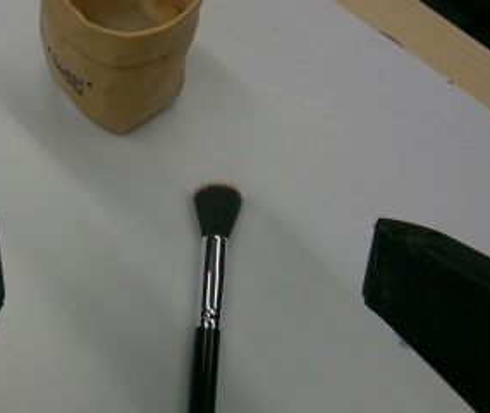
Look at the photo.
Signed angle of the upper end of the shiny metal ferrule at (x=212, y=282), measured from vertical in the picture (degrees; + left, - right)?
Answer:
-3
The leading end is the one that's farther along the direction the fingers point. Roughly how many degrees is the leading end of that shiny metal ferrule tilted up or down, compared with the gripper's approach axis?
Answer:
54° up
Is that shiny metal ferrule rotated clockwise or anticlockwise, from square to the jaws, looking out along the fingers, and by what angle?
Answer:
7° clockwise
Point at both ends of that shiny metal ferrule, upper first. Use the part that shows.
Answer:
(x=214, y=237) and (x=210, y=328)
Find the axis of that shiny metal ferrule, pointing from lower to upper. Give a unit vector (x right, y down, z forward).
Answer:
[0.02, -0.95, 0.32]
